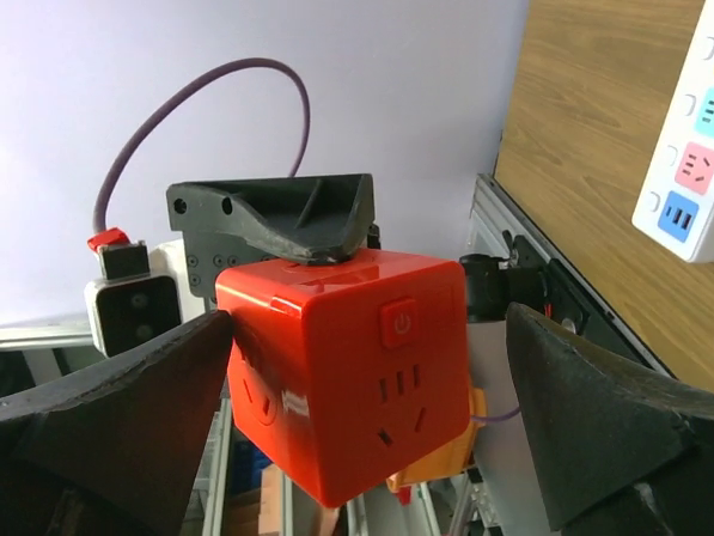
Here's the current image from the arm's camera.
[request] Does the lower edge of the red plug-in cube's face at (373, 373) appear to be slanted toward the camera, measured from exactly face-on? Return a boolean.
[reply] False
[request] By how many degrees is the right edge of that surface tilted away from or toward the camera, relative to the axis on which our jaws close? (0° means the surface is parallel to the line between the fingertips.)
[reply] Away from the camera by 34 degrees.
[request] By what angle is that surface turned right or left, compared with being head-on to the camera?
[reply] Right by 34 degrees.
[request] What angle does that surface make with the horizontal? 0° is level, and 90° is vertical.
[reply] 68 degrees.
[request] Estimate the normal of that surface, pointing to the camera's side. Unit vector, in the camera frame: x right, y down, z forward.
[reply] (0.50, 0.08, -0.86)
